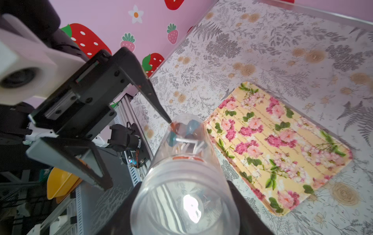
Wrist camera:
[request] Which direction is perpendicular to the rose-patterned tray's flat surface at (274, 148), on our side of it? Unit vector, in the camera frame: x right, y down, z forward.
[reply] (-0.45, -0.32, -0.83)
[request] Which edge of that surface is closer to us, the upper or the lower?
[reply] Lower
